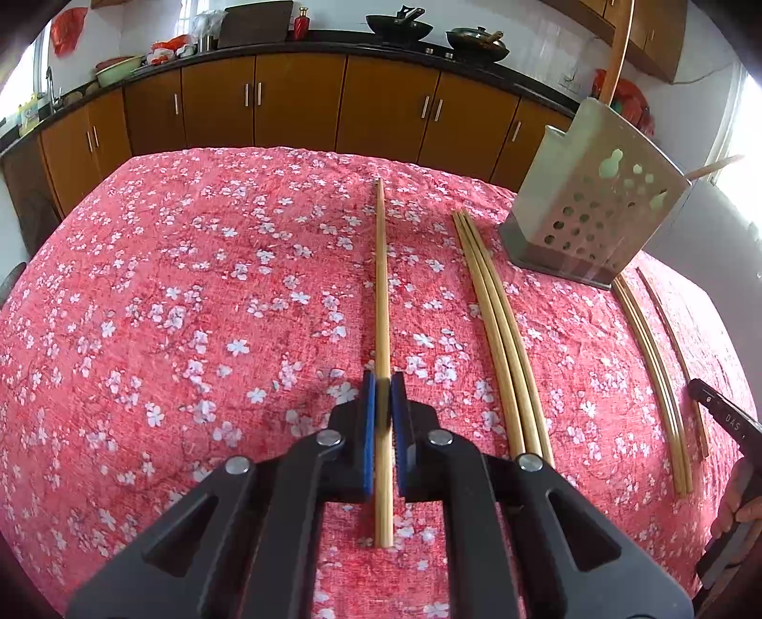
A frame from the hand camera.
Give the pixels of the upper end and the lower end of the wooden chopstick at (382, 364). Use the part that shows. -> (380, 178) and (384, 547)
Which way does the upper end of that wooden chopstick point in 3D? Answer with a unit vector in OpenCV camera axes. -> x=-0.01, y=-0.78, z=0.62
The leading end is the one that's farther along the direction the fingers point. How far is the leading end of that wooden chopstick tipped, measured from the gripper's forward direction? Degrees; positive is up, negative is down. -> 36
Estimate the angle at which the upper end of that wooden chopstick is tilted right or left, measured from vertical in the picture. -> 1 degree left
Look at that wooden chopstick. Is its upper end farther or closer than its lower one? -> farther
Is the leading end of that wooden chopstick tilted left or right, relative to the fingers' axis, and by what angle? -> 0 degrees
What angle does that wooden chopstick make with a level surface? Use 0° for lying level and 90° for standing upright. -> 0 degrees
